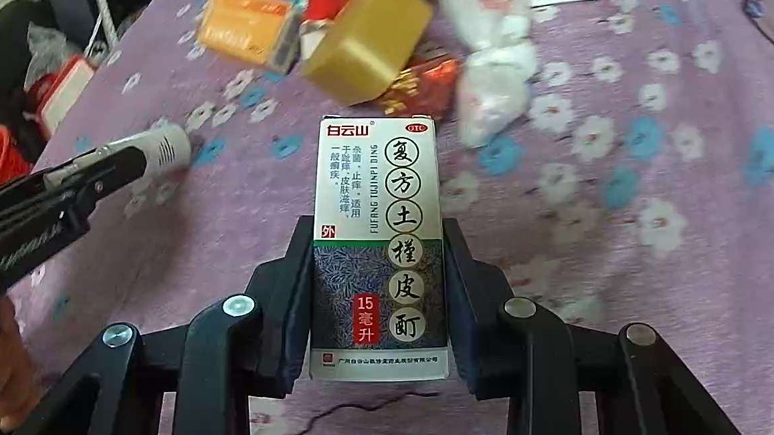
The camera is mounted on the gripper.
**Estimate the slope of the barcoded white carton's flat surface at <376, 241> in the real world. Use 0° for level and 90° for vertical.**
21 deg

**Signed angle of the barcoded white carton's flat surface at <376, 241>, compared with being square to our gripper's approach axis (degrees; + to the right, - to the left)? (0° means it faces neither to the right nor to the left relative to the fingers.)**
0

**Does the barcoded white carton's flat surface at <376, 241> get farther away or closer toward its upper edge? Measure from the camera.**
farther away

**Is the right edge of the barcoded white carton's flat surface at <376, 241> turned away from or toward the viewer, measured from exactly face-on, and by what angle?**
0 deg

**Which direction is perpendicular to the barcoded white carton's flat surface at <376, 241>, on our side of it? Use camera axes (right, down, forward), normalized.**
[0.03, -0.28, -0.96]

